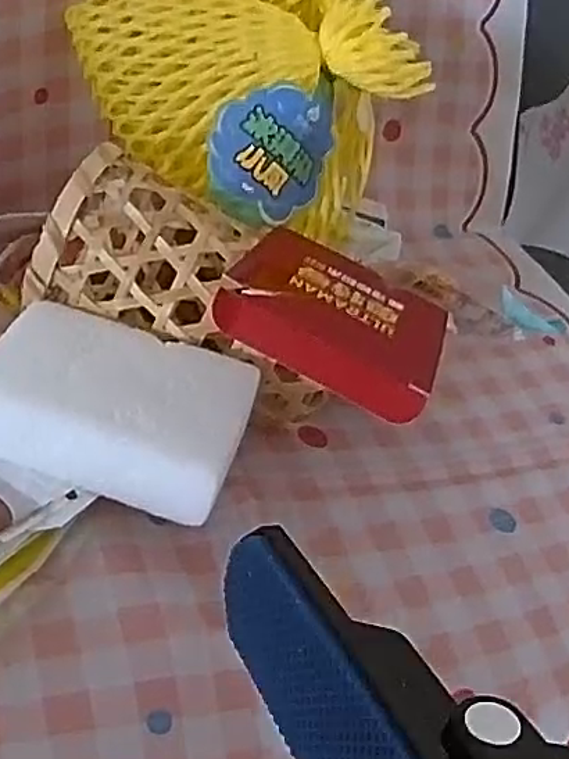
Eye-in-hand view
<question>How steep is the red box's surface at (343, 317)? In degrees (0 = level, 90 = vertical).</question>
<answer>10 degrees</answer>
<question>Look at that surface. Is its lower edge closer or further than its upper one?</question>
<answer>closer</answer>
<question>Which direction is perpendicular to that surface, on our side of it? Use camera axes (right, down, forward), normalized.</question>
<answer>x=0.38, y=-0.77, z=-0.51</answer>
